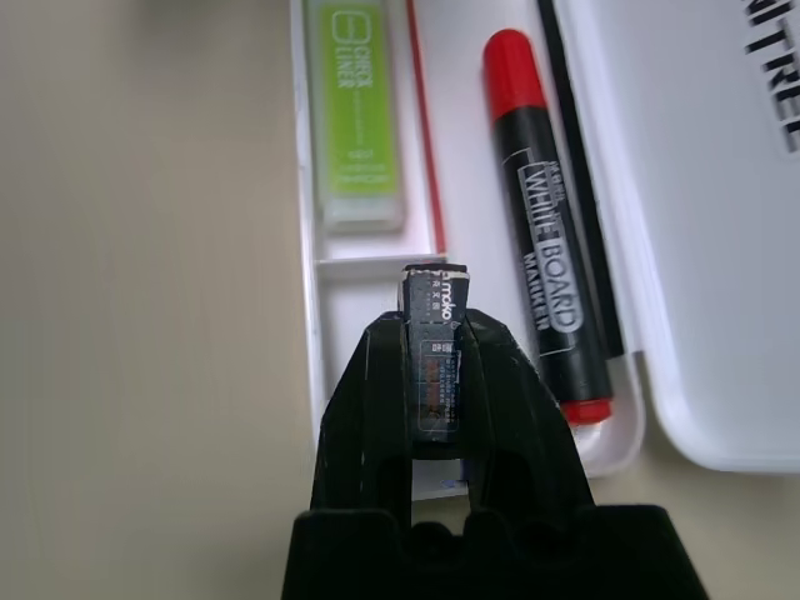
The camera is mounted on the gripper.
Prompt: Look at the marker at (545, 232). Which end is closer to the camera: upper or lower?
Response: lower

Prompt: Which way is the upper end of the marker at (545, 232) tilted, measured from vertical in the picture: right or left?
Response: left

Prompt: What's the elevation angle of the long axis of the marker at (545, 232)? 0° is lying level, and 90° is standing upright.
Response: 1 degree

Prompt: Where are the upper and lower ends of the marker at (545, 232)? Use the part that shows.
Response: (501, 31) and (585, 424)

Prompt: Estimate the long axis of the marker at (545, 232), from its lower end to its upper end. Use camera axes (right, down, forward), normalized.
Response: x=-0.12, y=-0.96, z=0.24

